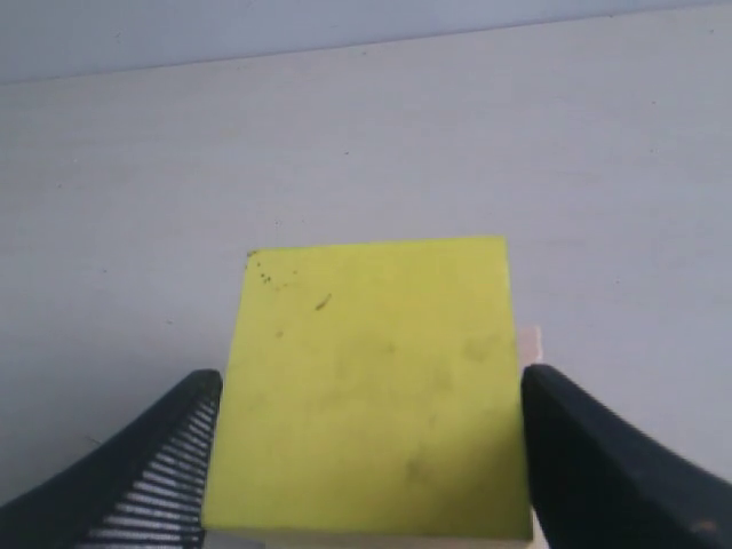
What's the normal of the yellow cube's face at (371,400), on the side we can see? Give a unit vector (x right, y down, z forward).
x=-0.19, y=-0.49, z=-0.85
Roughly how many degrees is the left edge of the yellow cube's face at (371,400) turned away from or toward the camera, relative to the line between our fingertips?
Away from the camera by 13°
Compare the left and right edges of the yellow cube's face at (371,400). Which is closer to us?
The right edge
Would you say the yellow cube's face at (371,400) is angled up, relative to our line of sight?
Yes
